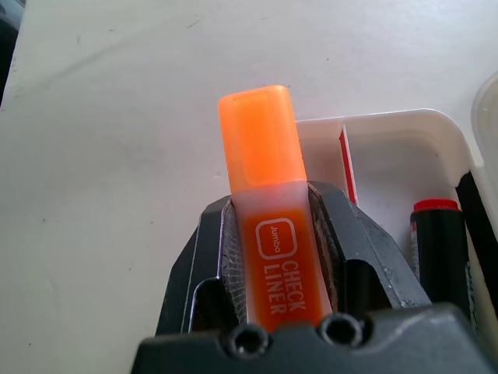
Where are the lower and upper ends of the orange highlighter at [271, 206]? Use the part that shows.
[293, 328] and [251, 89]
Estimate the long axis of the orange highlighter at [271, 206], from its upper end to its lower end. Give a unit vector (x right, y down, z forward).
x=0.16, y=0.97, z=-0.18
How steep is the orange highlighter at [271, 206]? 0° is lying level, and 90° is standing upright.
15 degrees.
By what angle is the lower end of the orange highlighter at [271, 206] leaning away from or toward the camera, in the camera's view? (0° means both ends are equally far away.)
7 degrees toward the camera.
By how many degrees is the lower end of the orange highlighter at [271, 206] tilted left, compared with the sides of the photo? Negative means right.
-10
